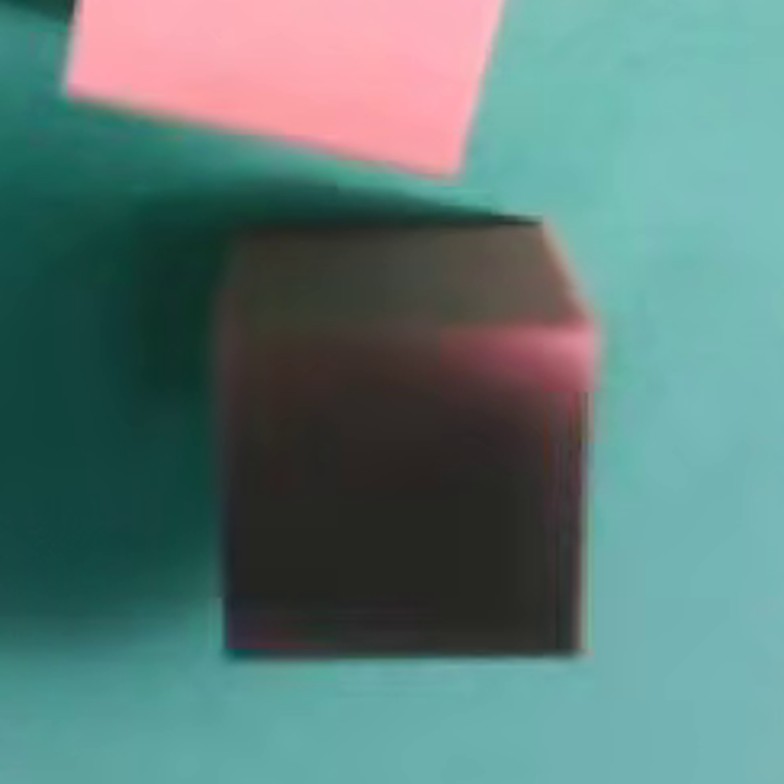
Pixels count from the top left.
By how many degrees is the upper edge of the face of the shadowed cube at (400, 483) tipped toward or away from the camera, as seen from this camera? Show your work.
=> Normal (right, down, forward): x=0.03, y=0.40, z=-0.91
Result: Toward the camera by 27 degrees
